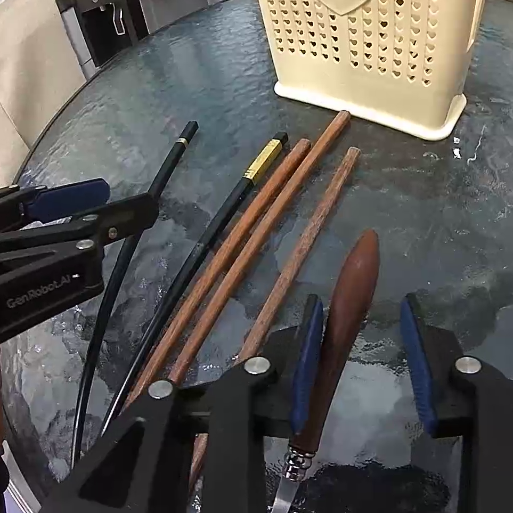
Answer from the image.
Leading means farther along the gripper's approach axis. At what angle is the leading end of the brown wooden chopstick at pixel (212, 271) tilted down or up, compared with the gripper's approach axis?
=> 40° up
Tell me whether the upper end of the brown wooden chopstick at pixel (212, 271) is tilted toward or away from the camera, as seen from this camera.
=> away
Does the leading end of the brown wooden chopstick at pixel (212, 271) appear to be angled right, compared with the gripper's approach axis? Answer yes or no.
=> yes
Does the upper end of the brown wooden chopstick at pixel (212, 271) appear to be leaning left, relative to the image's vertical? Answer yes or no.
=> no
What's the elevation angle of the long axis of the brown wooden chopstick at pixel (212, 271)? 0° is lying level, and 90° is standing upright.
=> 0°
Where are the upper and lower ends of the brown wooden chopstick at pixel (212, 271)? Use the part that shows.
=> (309, 141) and (130, 408)
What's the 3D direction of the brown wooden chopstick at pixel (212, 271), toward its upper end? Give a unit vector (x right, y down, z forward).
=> x=0.54, y=-0.79, z=0.29
